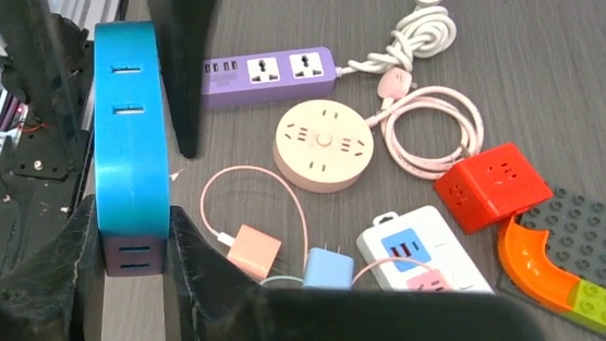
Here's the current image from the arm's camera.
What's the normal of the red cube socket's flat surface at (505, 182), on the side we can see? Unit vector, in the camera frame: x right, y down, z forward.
[0.17, -0.41, -0.90]
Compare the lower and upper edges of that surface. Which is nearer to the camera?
Lower.
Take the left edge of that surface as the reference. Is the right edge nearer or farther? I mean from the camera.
Farther.
